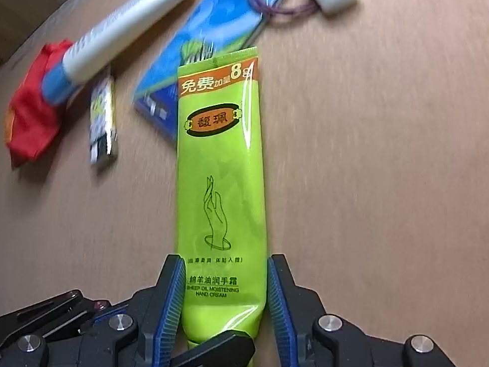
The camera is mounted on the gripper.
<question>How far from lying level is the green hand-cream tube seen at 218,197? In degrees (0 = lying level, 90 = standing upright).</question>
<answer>3 deg</answer>
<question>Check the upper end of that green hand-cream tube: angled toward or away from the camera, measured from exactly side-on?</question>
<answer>away</answer>
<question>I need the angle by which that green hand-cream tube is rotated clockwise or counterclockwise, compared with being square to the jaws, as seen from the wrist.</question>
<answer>4 deg counterclockwise</answer>
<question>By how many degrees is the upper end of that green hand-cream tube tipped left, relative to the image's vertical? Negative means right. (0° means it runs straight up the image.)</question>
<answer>3</answer>
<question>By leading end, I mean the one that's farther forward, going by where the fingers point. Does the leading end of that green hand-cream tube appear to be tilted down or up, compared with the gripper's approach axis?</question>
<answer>up</answer>
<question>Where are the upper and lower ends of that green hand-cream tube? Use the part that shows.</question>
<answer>211,47 and 226,347</answer>
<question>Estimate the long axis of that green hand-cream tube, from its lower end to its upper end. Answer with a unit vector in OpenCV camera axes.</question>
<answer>x=-0.07, y=-0.95, z=0.29</answer>
